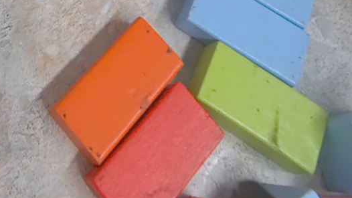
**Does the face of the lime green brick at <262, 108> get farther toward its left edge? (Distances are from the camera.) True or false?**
false

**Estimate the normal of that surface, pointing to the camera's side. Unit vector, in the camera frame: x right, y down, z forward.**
(0.41, -0.07, -0.91)

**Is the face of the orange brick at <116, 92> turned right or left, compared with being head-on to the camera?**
right

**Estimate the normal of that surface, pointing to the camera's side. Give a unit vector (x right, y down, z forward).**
(0.39, -0.10, -0.91)

